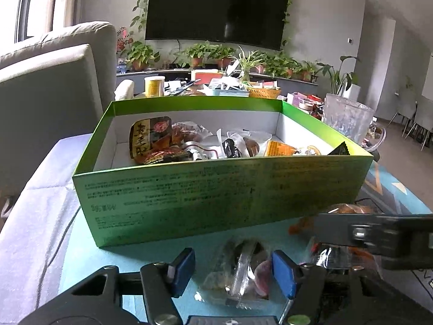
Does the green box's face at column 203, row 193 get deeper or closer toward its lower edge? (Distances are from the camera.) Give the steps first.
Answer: Normal (right, down, forward): [0.27, 0.49, -0.83]
Result: Deeper
